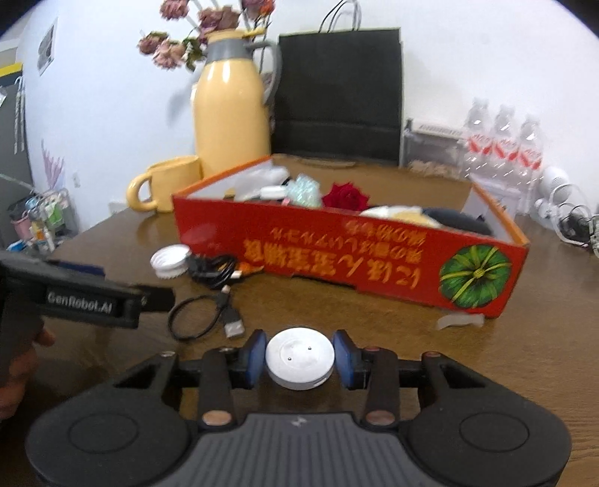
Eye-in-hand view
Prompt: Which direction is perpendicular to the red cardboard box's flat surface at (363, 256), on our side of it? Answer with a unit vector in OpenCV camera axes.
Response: (-0.36, 0.46, -0.81)

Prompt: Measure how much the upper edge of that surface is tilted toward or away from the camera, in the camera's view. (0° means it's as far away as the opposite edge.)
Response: Toward the camera by 30 degrees

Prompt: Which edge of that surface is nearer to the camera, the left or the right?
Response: The right edge

